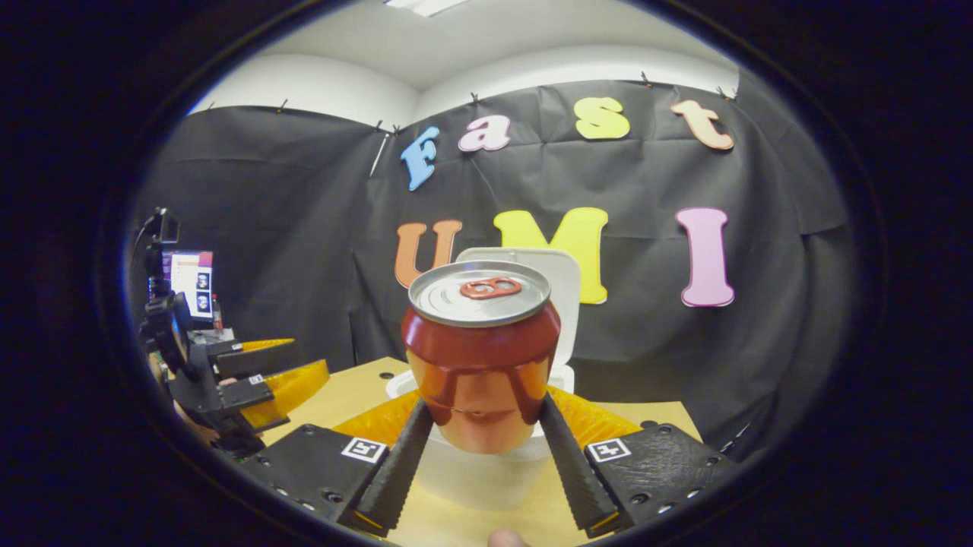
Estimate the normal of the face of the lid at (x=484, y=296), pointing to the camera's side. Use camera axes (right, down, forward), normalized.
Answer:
x=-0.02, y=-0.88, z=-0.47
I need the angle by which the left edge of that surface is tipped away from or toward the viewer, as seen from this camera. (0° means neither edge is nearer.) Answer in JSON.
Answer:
{"direction": "away", "degrees": 3}
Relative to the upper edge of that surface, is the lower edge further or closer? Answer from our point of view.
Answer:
closer
